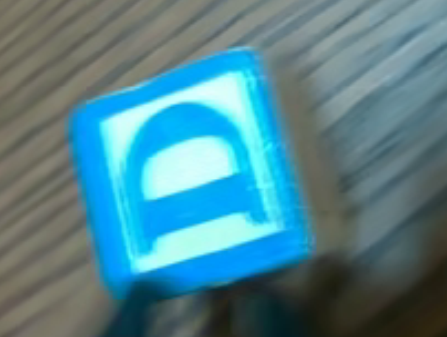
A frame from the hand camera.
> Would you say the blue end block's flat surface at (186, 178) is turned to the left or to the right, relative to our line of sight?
left
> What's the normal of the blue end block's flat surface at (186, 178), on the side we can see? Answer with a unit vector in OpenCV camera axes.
[-0.31, -0.01, -0.95]
